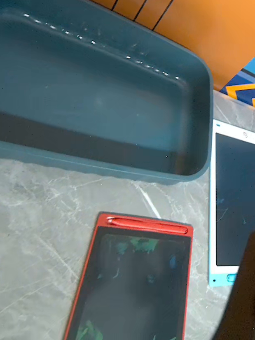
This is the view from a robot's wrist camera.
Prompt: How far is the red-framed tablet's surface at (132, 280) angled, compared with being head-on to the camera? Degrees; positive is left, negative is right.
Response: -20

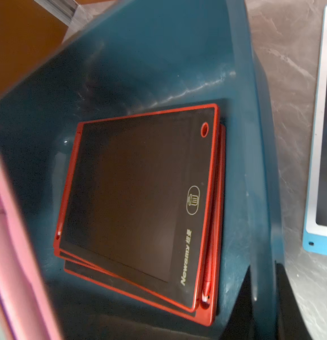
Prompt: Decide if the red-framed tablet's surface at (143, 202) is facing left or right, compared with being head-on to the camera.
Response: Left.

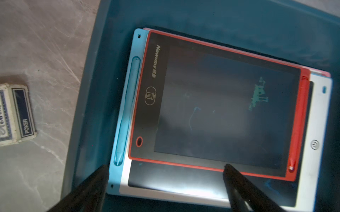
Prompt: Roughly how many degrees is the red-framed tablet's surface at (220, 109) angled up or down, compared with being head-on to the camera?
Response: Down by 3 deg.

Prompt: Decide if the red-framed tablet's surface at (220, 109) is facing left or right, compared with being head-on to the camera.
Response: Right.

